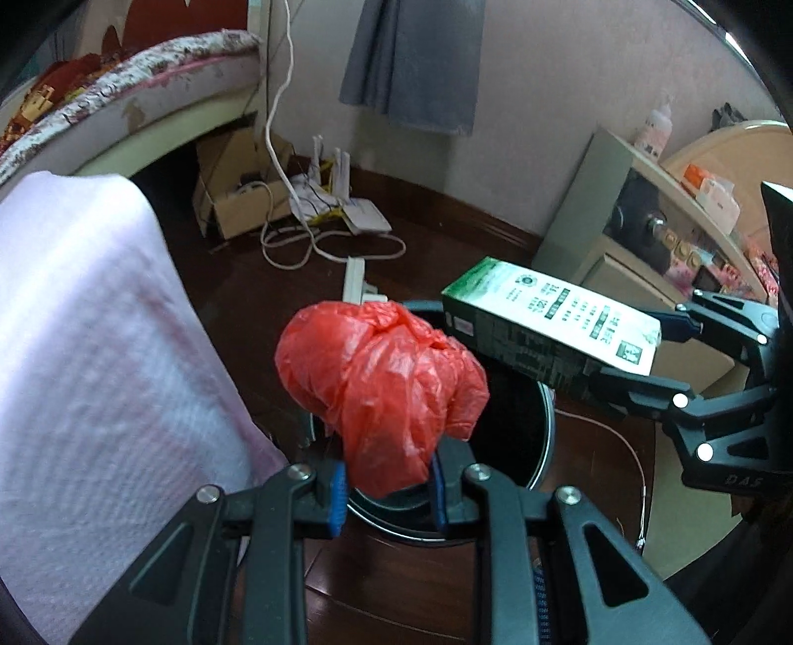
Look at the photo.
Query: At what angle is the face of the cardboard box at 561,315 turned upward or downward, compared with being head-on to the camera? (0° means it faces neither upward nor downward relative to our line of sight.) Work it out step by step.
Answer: Normal (right, down, forward): [-0.20, -0.74, -0.64]
Result: Up by 50°.
